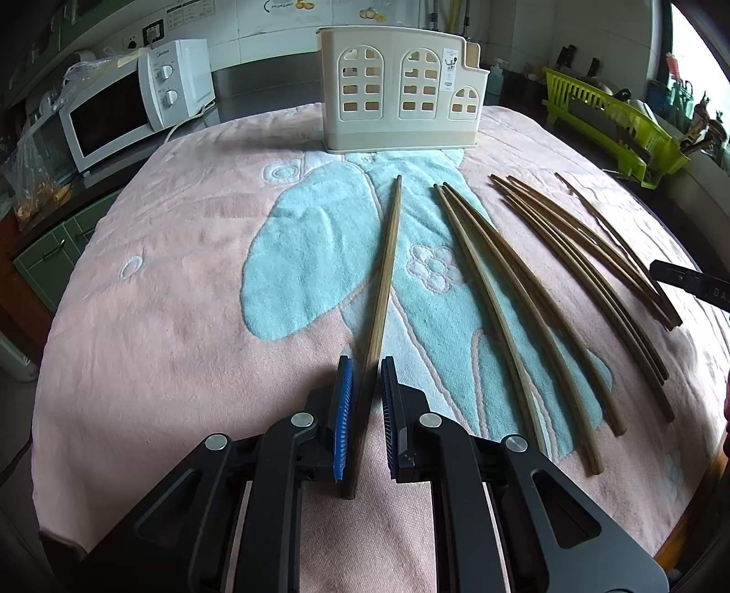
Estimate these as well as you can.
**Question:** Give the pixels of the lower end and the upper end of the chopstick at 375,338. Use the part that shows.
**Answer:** 346,499 and 400,175

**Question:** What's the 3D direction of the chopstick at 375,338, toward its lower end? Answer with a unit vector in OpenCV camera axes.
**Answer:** [-0.16, 0.79, -0.59]

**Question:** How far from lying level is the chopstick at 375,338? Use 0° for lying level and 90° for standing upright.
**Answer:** 1°

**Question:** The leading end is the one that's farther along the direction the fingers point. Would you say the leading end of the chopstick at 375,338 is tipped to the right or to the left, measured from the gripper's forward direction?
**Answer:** To the right

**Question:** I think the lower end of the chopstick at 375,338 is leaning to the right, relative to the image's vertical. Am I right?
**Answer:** No

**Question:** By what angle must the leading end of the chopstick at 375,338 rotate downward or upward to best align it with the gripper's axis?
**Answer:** Turn it 37° downward

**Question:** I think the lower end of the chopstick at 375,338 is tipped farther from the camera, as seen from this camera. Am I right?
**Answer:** No

